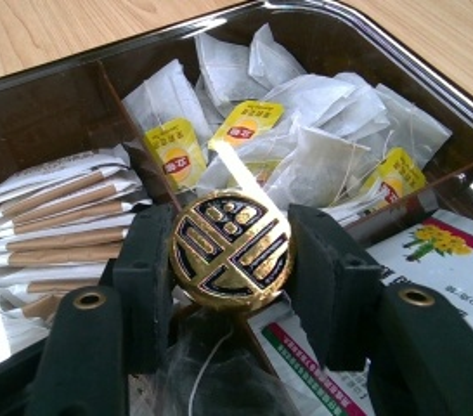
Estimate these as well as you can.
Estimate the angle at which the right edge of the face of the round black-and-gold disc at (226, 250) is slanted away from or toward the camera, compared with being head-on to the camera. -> away by 2°
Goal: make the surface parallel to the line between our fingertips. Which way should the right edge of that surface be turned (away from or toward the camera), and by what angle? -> turn it away from the camera by 3°
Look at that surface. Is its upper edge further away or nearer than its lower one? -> further away
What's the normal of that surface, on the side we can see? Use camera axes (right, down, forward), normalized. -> (0.04, -0.54, -0.84)
